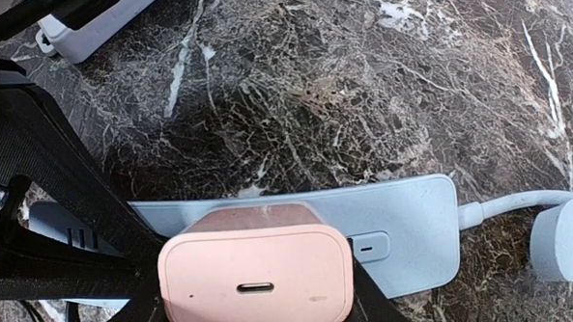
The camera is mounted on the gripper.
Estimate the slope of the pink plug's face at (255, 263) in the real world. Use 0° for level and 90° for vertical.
9 deg.
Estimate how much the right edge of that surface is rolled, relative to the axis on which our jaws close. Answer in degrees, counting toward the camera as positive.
2
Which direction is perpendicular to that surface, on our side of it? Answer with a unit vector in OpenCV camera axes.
x=0.05, y=-0.10, z=-0.99
